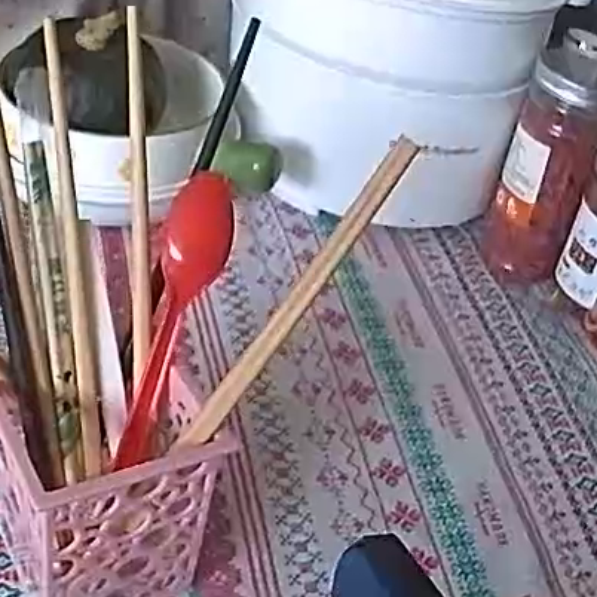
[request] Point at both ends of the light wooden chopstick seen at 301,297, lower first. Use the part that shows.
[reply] 185,449 and 410,141
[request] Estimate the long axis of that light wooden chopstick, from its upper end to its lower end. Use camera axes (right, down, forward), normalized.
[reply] [-0.58, 0.78, 0.23]
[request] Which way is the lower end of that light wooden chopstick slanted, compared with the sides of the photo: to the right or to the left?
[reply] to the left
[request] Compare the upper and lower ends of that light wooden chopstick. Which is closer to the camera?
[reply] the upper end
